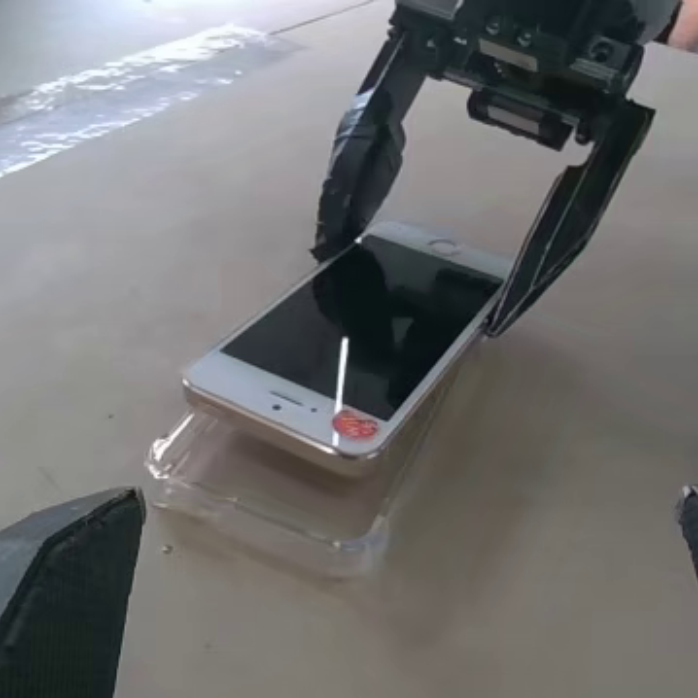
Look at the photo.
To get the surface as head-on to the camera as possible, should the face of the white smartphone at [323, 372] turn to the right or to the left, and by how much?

turn it 9 deg to the left

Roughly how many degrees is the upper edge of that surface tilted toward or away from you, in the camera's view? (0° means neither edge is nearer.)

53 deg away from me

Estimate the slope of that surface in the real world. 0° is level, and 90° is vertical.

2 deg

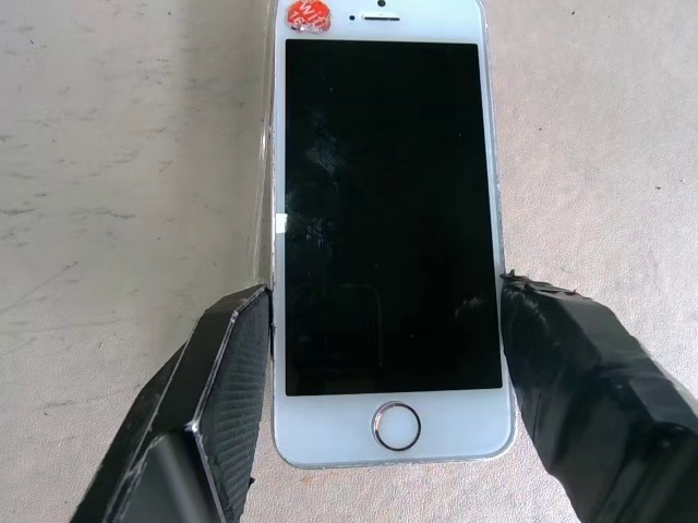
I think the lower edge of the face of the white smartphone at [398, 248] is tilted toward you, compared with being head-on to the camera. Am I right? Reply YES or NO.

YES

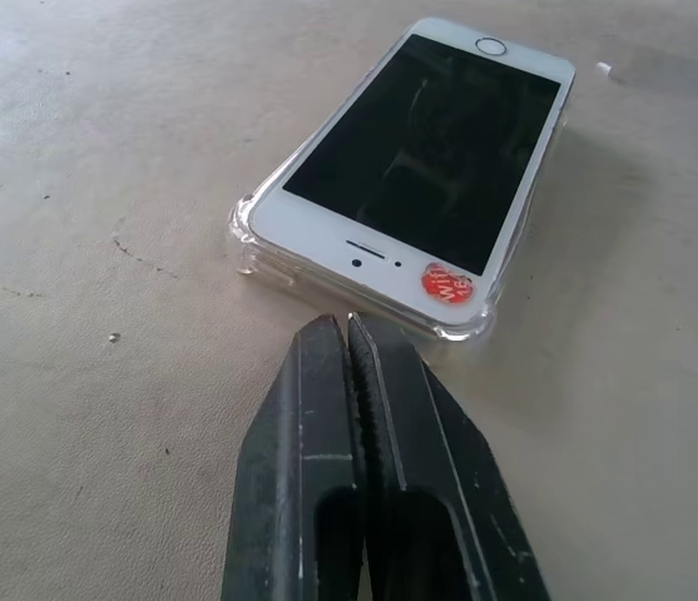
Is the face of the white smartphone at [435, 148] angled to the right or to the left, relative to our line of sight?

to the right

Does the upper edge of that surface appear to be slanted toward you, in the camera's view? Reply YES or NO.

NO

